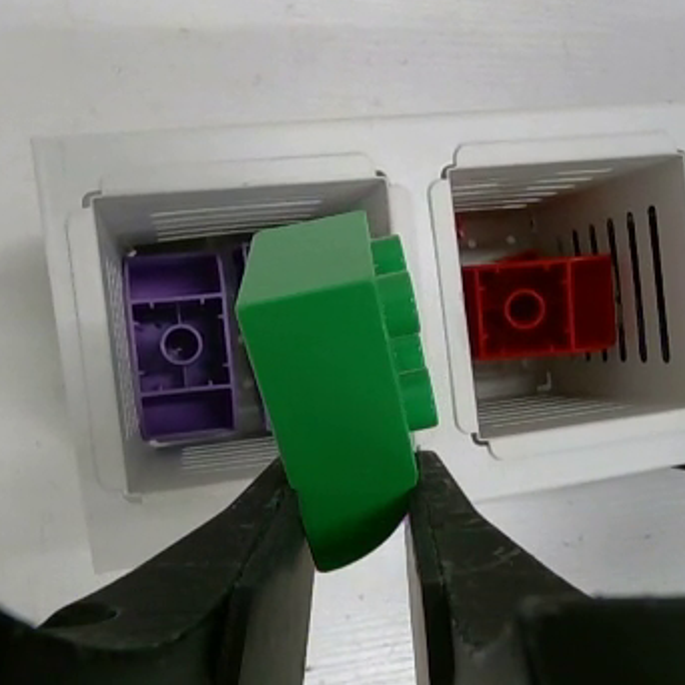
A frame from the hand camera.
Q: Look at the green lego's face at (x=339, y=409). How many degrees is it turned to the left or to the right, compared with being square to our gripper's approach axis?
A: to the right by 2 deg
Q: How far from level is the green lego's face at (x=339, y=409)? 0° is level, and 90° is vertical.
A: 31 deg
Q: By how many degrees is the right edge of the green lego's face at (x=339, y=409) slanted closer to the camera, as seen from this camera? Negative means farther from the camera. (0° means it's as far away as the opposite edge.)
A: 1
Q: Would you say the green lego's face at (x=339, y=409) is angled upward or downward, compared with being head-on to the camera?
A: downward
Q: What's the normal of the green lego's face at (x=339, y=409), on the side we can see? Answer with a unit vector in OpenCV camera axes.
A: (-0.02, 0.45, -0.89)
